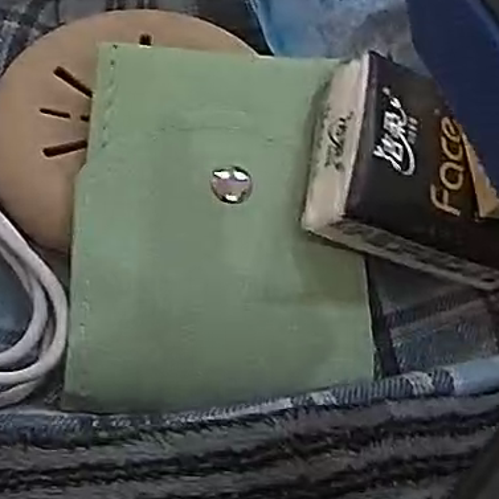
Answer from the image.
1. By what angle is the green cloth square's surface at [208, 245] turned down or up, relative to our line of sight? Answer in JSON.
{"direction": "up", "degrees": 17}
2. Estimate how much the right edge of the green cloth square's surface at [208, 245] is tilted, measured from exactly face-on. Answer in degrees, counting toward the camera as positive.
-13
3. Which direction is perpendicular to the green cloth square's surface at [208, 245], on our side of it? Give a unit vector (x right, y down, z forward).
[0.26, -0.28, -0.92]
